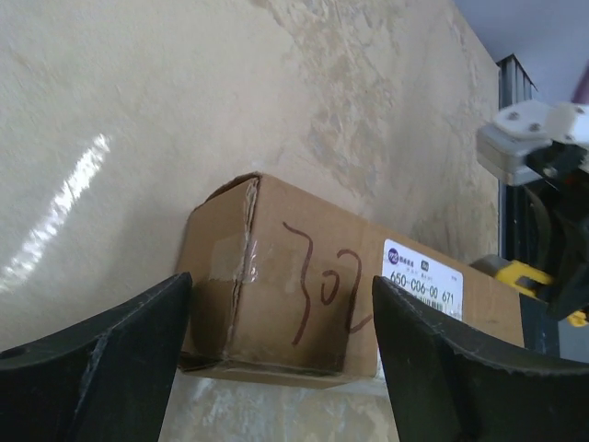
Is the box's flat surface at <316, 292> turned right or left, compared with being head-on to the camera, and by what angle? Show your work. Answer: Normal (right, down, forward): (0.59, -0.19, -0.79)
Result: 39 degrees right.
